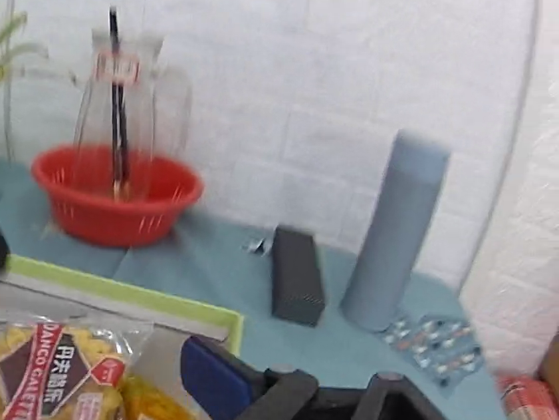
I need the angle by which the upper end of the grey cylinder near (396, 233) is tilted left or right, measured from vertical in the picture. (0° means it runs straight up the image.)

right by 20°

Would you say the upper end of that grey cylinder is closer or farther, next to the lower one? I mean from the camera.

closer

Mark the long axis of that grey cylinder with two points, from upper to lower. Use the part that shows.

(426, 139) and (357, 325)

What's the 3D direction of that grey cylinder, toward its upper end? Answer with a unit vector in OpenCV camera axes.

(0.28, -0.90, -0.33)

